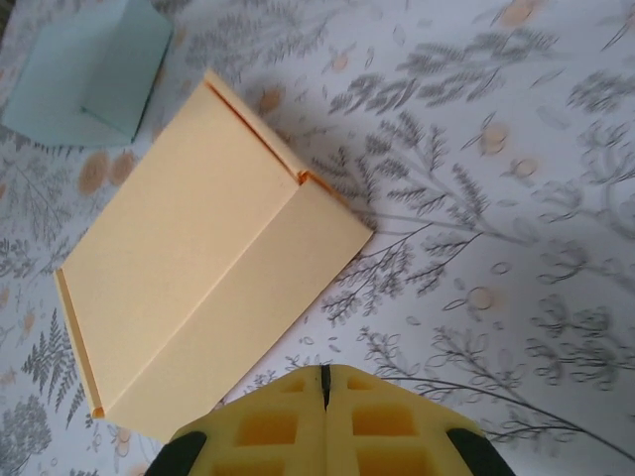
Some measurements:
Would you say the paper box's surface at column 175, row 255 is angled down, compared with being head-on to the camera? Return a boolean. false
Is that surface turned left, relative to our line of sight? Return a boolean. true
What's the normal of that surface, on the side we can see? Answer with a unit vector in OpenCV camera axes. [-0.51, -0.27, -0.81]
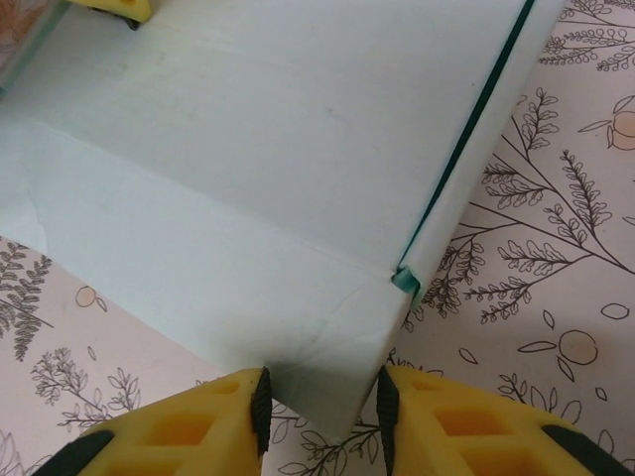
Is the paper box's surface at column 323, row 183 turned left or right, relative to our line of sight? left
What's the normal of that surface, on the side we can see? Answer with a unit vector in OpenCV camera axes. [-0.34, -0.25, -0.91]
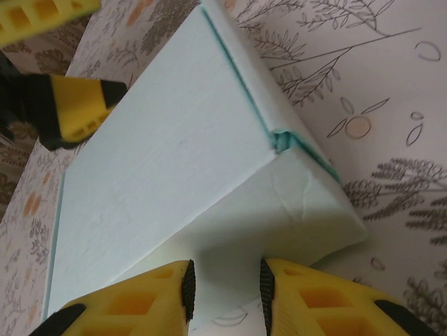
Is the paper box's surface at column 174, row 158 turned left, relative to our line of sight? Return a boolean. true
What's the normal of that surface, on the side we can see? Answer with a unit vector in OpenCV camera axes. [-0.67, -0.32, -0.68]
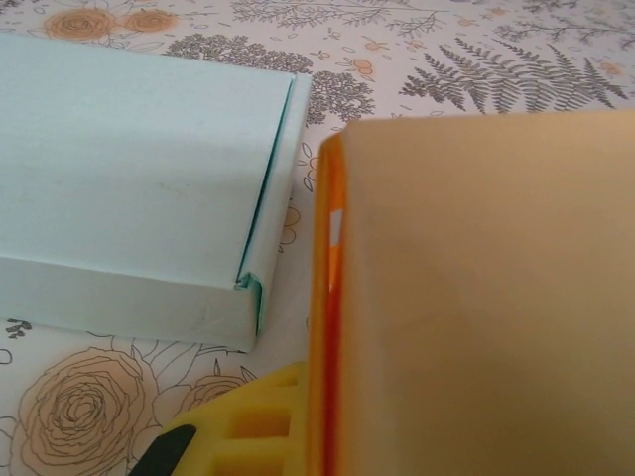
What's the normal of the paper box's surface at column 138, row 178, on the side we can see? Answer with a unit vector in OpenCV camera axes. [0.09, -0.57, -0.82]
